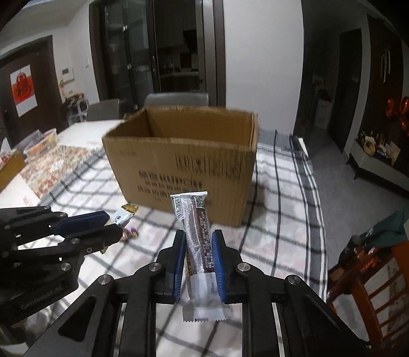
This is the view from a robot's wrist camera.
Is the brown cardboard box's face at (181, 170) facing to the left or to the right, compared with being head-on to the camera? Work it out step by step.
Normal (right, down, forward): [-0.28, 0.63, -0.72]
Result: to the left
